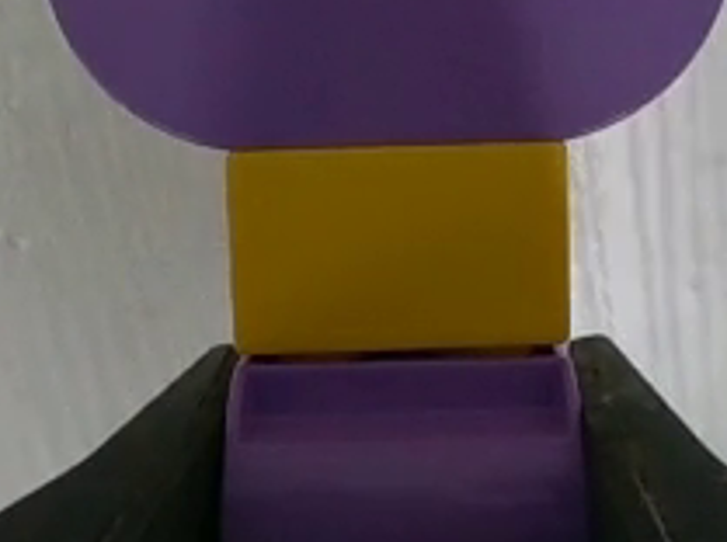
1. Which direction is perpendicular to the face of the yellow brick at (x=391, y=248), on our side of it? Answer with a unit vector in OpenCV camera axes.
[-0.02, 0.16, -0.99]
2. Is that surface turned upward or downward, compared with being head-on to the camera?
downward
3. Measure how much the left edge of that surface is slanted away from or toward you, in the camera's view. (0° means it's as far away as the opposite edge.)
0°
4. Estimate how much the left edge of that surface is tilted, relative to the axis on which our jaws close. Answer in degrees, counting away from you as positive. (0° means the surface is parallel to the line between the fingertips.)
-3
